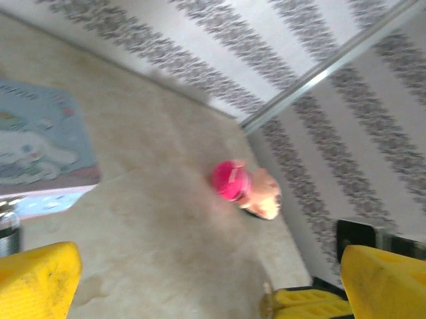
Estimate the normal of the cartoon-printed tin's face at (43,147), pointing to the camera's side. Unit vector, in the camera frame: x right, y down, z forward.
[0.72, -0.50, -0.49]
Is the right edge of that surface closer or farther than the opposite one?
Farther.
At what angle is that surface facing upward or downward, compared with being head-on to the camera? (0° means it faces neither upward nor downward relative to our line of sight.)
34° upward.
